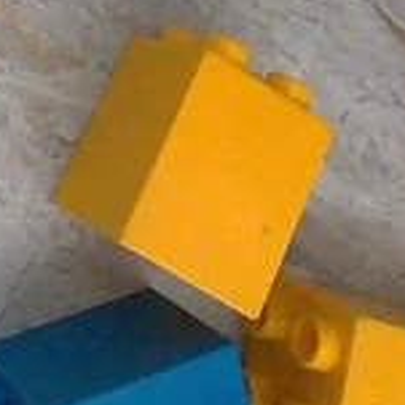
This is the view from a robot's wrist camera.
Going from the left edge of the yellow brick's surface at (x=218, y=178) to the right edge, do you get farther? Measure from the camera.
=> yep
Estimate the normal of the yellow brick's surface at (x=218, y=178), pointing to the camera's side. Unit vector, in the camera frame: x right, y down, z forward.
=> (0.49, 0.19, -0.85)
